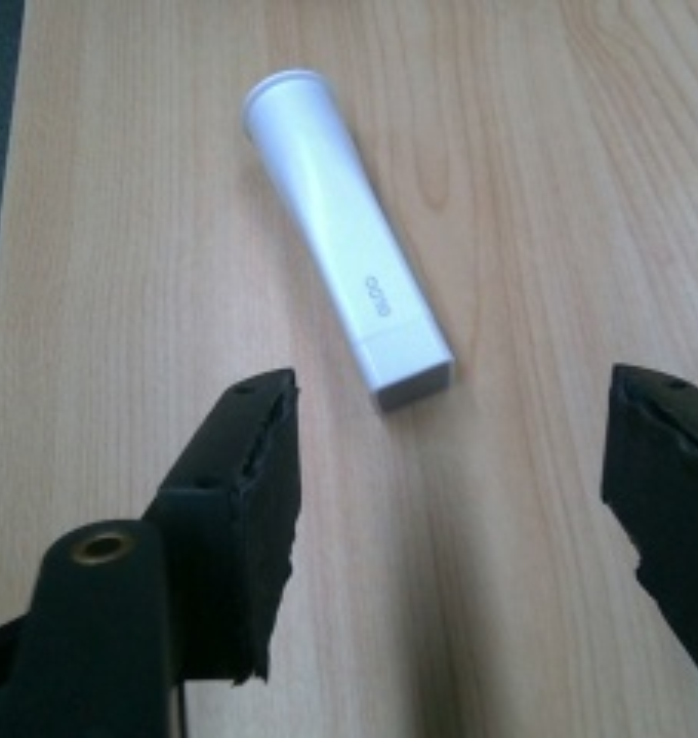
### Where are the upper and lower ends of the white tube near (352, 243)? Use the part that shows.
(272, 75) and (425, 396)

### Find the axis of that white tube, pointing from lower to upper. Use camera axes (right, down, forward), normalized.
x=-0.37, y=-0.85, z=0.38

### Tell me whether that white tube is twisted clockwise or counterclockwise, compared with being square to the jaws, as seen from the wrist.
CCW

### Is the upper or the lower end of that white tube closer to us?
lower

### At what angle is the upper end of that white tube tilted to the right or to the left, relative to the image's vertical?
left by 25 degrees

